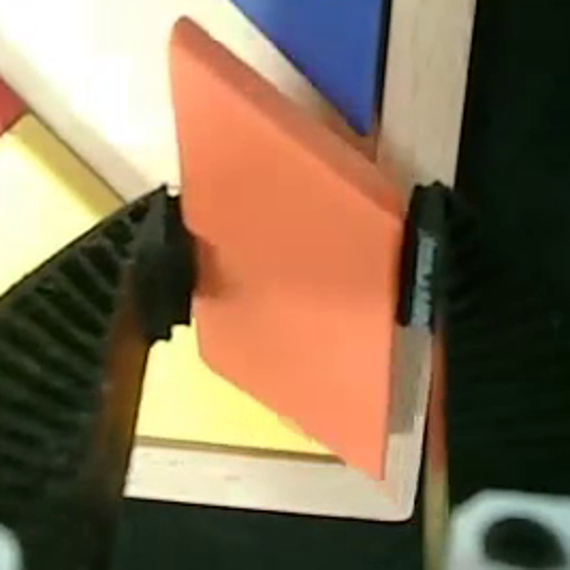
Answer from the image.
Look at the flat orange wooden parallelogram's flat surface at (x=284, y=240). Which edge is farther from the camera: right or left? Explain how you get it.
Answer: Normal (right, down, forward): x=-0.32, y=0.60, z=-0.74
Result: left
